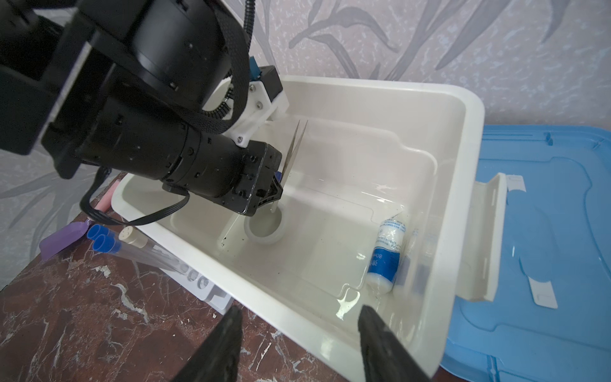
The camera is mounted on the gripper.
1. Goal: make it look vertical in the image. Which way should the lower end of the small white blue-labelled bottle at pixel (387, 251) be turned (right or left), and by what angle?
Turn it right by 14 deg.
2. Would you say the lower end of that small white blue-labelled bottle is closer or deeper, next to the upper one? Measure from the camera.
Closer.
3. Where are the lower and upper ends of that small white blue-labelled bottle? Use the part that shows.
(377, 292) and (396, 212)
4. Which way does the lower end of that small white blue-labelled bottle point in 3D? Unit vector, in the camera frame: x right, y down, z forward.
[-0.40, 0.80, -0.44]
